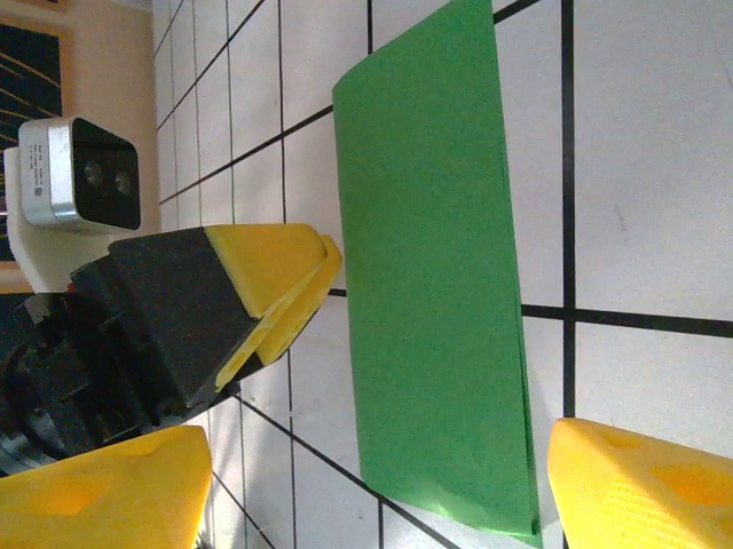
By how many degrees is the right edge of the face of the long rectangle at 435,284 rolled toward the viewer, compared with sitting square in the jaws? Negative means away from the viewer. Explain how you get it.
Normal (right, down, forward): x=-0.82, y=0.04, z=-0.57
Line between the fingertips: x=1.00, y=-0.02, z=-0.01
Result: 54
